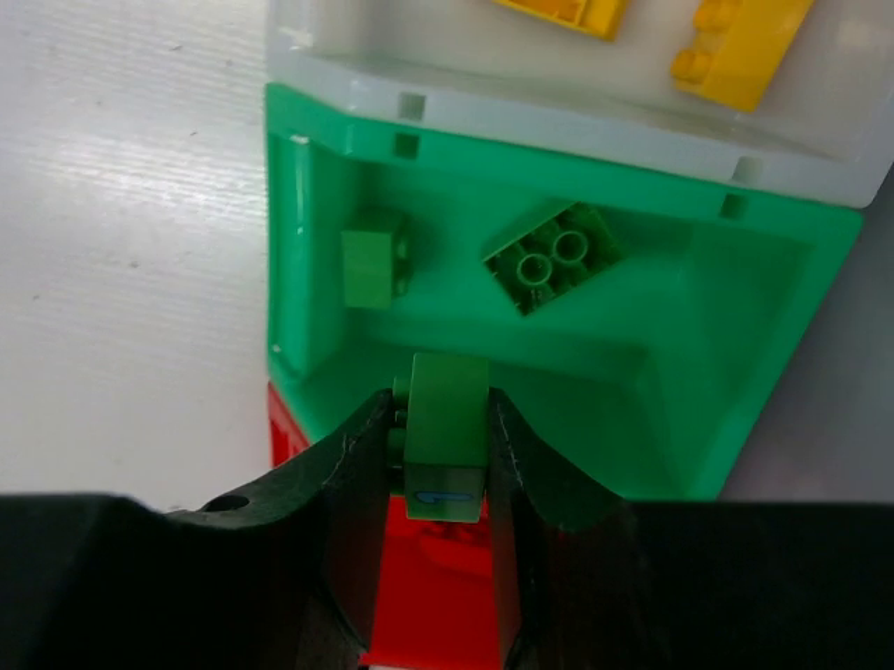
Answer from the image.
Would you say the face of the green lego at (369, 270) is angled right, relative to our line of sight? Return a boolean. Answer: false
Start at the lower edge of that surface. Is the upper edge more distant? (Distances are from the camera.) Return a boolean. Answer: false
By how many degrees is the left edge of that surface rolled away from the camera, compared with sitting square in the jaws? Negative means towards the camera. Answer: 3
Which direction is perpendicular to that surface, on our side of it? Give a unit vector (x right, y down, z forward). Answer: (-0.08, 0.44, -0.90)
